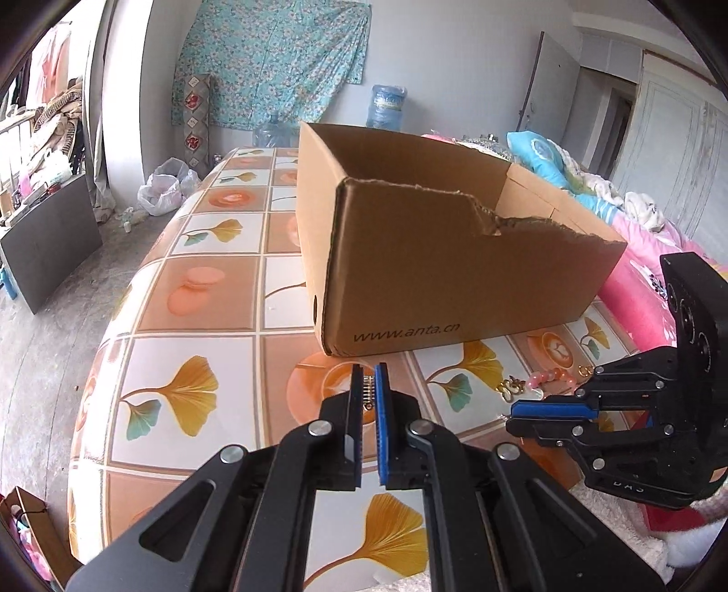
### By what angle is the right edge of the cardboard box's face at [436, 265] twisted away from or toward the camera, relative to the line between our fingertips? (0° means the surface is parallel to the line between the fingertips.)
away by 14 deg

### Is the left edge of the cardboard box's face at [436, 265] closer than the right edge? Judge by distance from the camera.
yes

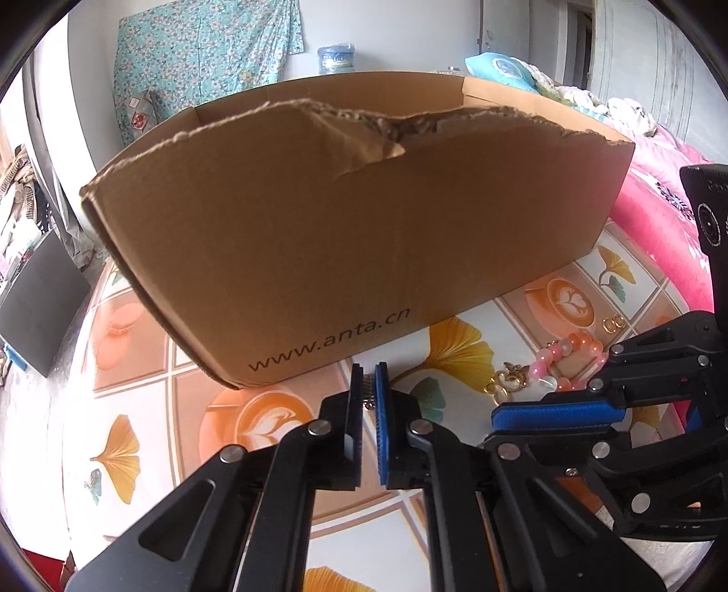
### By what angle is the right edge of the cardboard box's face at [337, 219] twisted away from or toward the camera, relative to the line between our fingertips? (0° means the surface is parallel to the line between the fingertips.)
away by 23 deg

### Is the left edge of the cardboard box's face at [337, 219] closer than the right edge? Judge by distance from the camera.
yes

